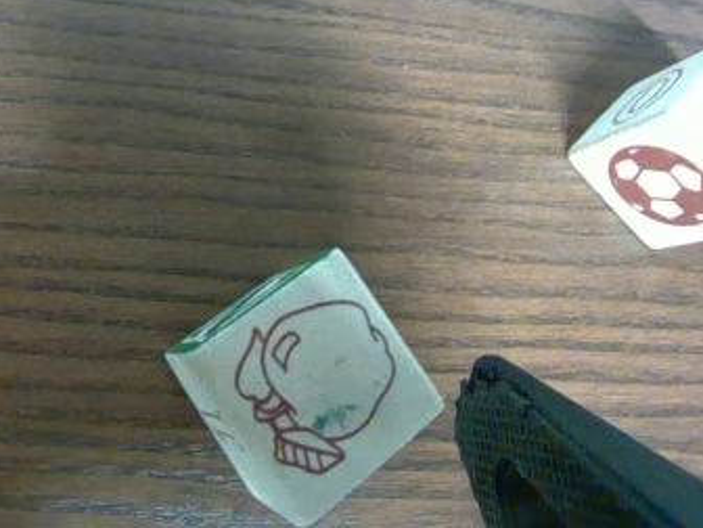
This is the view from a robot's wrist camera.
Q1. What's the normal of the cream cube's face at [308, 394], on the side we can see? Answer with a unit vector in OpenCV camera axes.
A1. (0.38, -0.10, -0.92)

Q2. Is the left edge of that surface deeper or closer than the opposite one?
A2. closer

